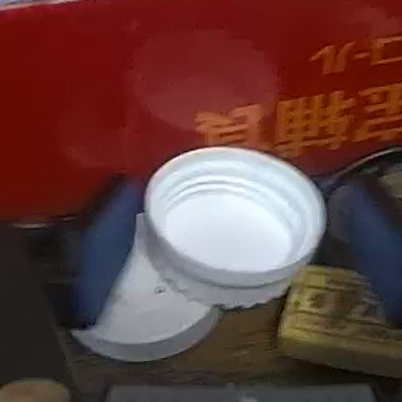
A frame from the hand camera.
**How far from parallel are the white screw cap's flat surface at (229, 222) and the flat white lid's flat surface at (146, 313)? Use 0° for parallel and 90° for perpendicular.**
12 degrees

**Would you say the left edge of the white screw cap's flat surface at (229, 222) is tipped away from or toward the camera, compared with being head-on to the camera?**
toward the camera

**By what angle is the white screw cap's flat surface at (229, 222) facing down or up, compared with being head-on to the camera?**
37 degrees up

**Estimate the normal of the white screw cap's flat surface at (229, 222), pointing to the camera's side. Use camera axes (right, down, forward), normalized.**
(0.16, -0.61, -0.77)

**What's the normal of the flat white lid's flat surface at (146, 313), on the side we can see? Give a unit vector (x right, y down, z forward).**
(-0.05, -0.64, -0.76)

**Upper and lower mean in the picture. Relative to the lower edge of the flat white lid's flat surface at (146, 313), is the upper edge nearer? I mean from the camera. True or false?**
false

